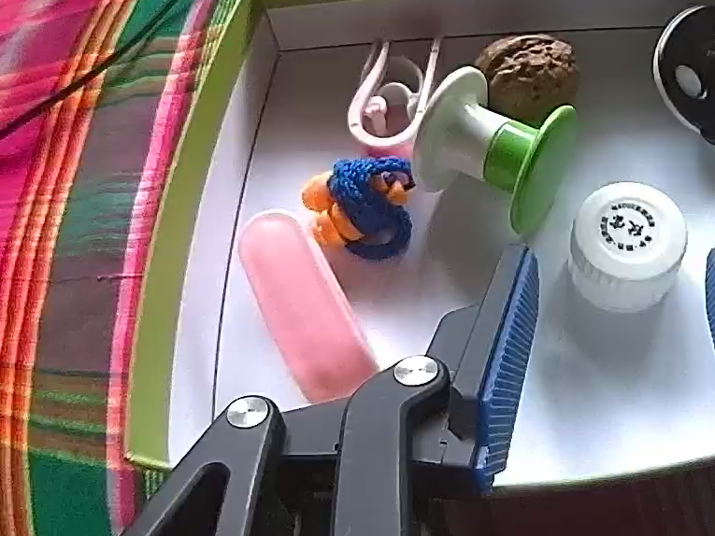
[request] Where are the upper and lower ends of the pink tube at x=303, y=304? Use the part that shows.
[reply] x=264, y=211 and x=349, y=394
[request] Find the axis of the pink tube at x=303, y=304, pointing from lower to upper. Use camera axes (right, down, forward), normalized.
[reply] x=-0.42, y=-0.83, z=0.37
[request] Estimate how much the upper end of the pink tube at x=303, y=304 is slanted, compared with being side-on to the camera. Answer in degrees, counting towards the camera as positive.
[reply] -21
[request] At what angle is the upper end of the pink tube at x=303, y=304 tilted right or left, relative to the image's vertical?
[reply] 25° left.
